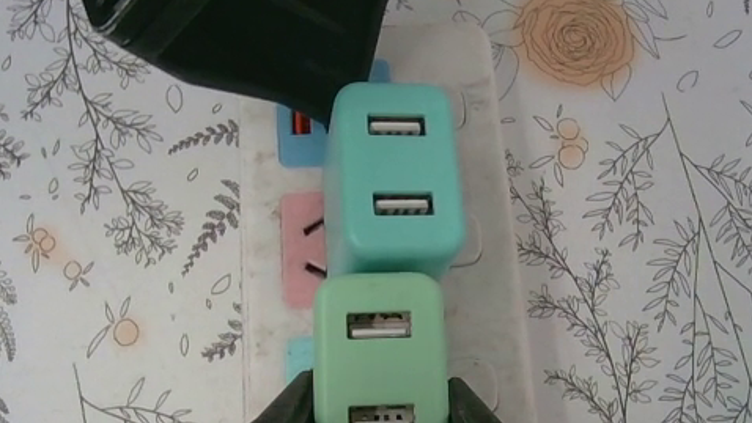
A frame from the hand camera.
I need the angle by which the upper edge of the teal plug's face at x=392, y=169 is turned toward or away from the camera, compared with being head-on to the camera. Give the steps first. Normal (right, down, forward): [0.07, -0.49, -0.87]
Result: 33° away from the camera.
